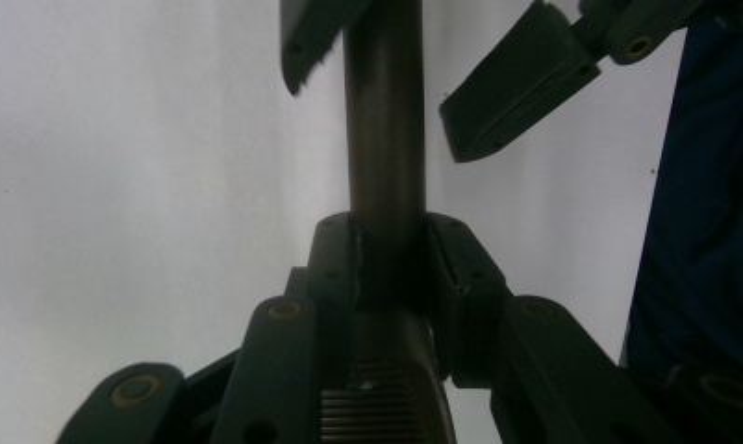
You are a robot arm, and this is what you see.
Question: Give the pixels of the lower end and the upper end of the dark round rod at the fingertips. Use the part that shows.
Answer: [391, 248] and [378, 2]

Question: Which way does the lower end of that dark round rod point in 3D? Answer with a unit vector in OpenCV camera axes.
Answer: [0.06, 0.99, 0.15]

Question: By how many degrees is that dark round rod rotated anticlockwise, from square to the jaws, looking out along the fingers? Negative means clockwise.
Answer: 4

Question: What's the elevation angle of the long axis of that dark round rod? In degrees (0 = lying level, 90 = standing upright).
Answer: 2 degrees.

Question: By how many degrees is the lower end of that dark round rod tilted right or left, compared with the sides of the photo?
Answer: 3 degrees right.

